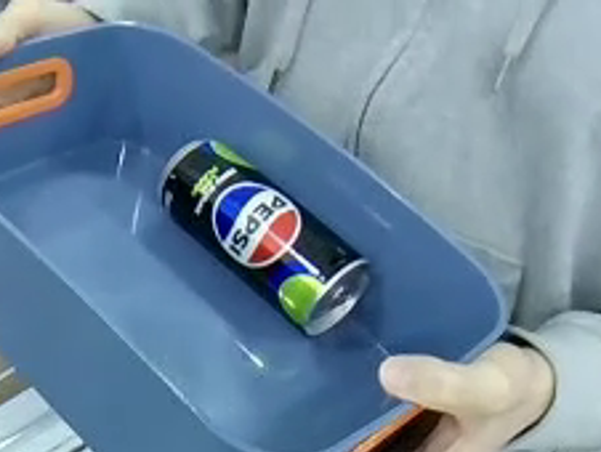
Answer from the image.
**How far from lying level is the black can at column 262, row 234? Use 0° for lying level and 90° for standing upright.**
2°

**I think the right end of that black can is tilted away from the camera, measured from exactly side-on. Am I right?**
No

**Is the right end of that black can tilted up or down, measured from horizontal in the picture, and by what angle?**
Down by 39°

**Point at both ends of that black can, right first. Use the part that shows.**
column 350, row 310 and column 170, row 162

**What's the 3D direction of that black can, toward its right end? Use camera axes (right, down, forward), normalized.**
(0.73, 0.60, -0.34)

